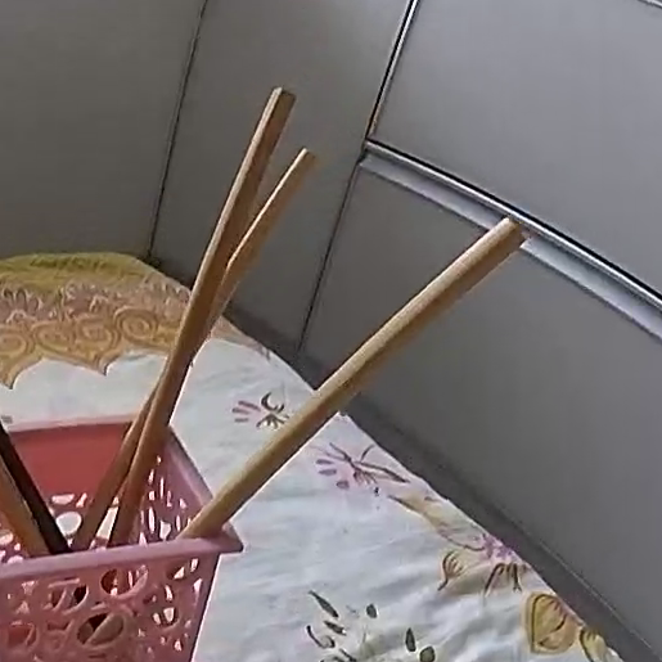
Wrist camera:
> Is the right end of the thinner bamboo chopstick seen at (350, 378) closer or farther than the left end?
closer
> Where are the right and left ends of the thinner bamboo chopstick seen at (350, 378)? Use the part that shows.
(517, 223) and (189, 543)
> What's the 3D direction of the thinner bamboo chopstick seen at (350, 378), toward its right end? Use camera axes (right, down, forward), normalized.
[0.69, -0.72, -0.11]
